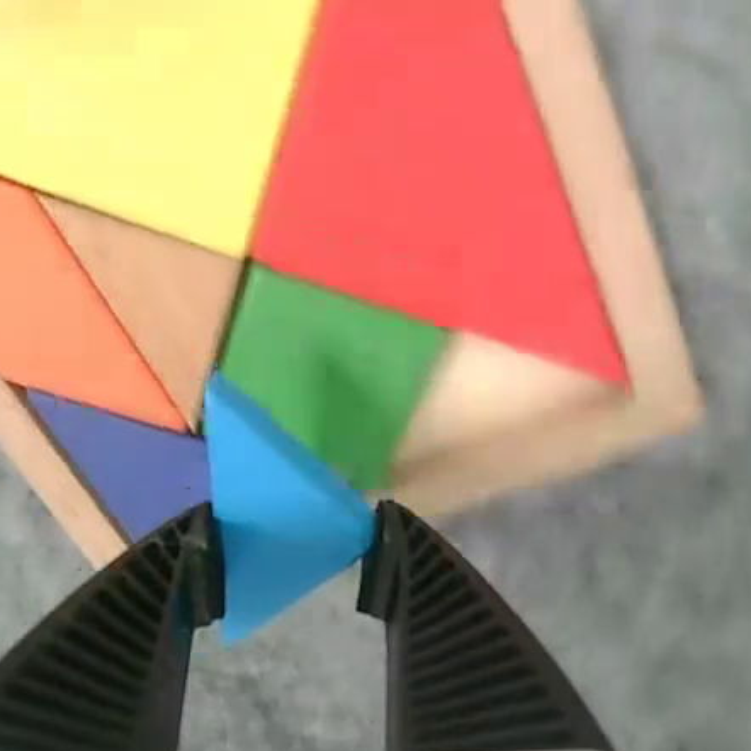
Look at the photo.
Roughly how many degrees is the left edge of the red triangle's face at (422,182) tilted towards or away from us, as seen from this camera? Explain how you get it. Normal (right, down, forward): x=0.04, y=0.44, z=-0.90
Result: Towards by 6°.
